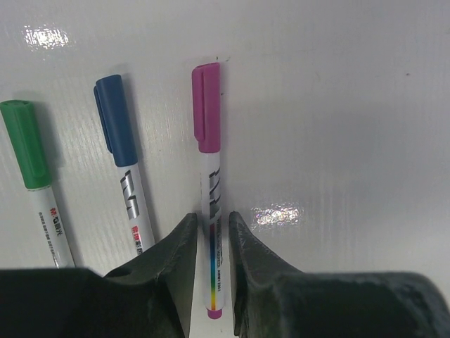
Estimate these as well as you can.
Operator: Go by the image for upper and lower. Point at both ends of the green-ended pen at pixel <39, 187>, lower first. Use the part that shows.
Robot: <63, 270> and <14, 100>
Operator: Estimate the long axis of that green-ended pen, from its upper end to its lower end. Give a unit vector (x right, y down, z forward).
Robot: (0.07, 0.95, 0.29)
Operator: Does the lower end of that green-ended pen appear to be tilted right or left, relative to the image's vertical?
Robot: right
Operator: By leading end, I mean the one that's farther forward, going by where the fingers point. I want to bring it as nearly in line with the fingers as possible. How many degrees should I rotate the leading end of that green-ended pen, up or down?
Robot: turn it 60° down
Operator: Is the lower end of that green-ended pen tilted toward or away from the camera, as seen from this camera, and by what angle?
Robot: 16° away
